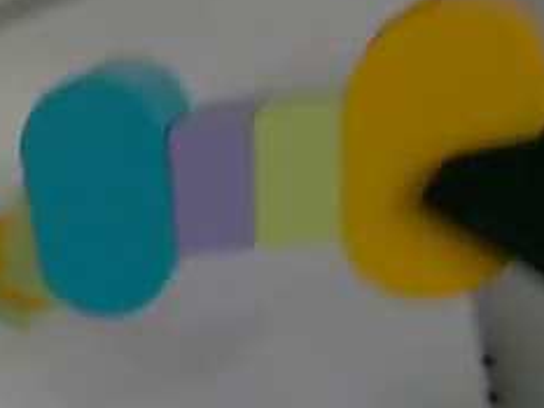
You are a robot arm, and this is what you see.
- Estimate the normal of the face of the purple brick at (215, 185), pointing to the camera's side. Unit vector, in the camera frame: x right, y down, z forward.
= x=-0.16, y=0.09, z=-0.98
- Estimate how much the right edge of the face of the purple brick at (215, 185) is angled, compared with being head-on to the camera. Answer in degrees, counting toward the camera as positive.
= 12
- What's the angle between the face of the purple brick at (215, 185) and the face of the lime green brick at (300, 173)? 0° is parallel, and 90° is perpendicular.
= 4°
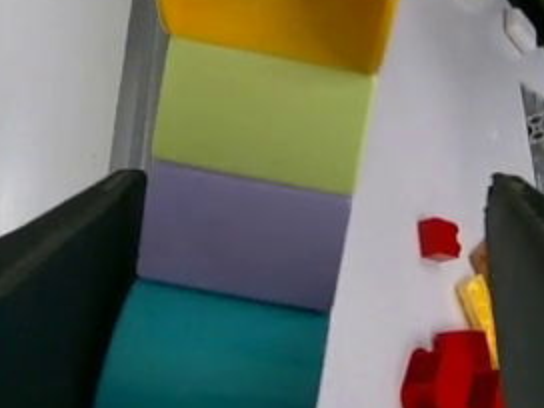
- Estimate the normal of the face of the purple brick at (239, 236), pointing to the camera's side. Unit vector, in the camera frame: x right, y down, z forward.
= x=-0.05, y=0.27, z=-0.96
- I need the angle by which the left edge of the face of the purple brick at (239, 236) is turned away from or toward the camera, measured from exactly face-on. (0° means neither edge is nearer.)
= 5° away from the camera
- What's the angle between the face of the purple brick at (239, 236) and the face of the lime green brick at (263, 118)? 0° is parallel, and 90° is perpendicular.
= 1°
